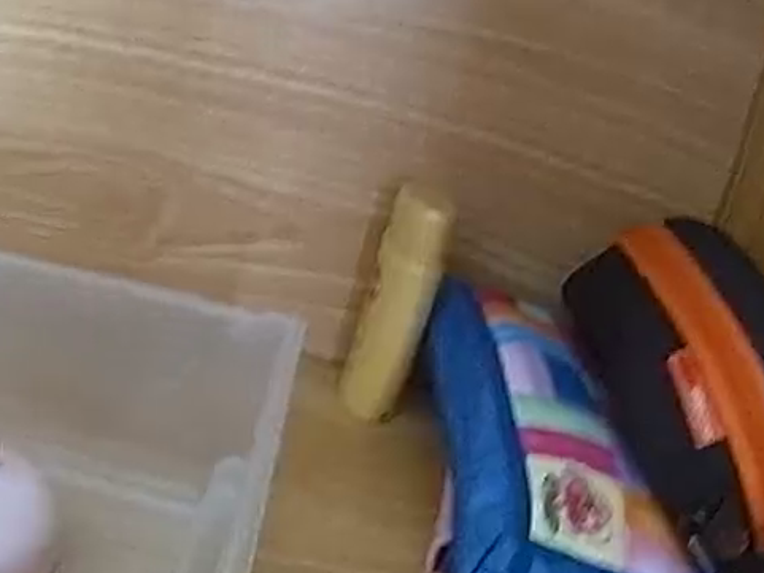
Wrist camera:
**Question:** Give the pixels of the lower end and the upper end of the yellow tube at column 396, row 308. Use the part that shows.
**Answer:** column 359, row 420 and column 430, row 196

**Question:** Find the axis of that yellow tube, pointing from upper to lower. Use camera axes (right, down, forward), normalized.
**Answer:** x=-0.29, y=0.89, z=0.35

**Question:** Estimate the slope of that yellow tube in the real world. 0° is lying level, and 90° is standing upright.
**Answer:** 90 degrees

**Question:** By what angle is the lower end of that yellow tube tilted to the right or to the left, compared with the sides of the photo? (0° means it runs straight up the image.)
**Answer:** 17 degrees to the left

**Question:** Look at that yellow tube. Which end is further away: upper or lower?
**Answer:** The lower end

